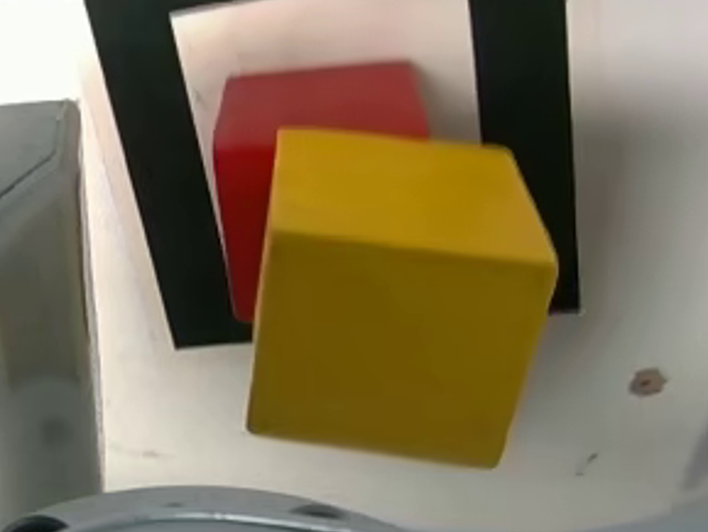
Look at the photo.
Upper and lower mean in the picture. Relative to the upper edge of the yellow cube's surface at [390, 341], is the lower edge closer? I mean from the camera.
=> No.
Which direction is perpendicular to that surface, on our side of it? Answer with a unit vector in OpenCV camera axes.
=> x=0.00, y=0.50, z=-0.87
